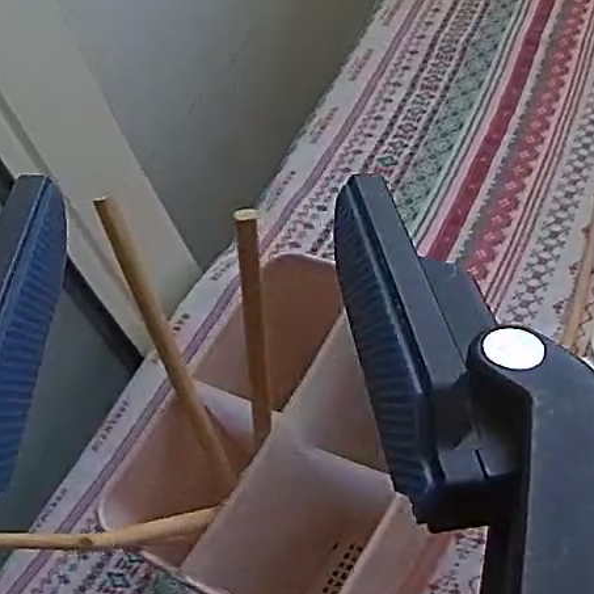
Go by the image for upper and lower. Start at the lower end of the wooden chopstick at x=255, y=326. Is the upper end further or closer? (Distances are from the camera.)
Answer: Closer.
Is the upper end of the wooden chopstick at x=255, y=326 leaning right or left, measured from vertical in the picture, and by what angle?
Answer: Left by 6 degrees.
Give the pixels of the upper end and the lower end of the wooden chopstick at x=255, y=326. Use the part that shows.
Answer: x=243, y=209 and x=266, y=443
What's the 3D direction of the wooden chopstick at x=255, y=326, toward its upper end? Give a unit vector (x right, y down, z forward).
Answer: (-0.07, -0.84, -0.54)
